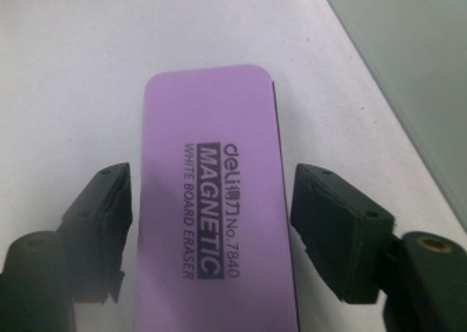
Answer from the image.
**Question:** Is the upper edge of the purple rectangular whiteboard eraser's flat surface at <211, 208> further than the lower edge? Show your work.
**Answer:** Normal (right, down, forward): [0.00, -0.30, -0.95]
Result: Yep

